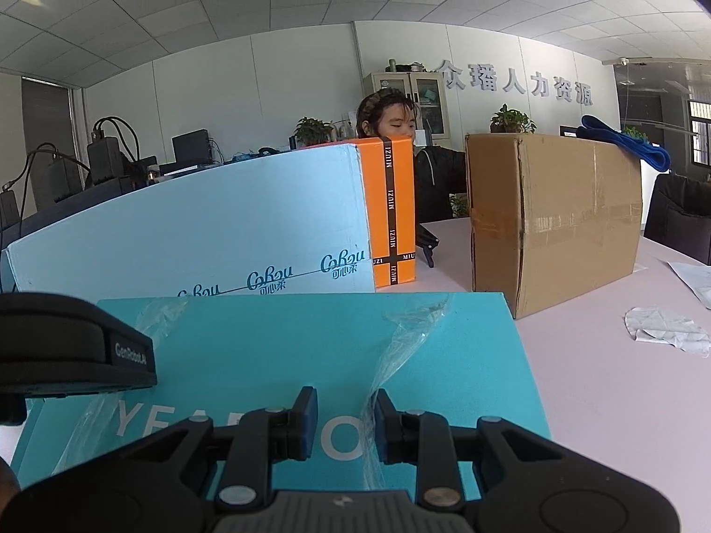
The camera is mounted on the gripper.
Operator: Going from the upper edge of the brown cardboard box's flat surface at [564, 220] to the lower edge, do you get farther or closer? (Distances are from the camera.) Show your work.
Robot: Normal (right, down, forward): [0.32, 0.26, -0.91]
Result: farther
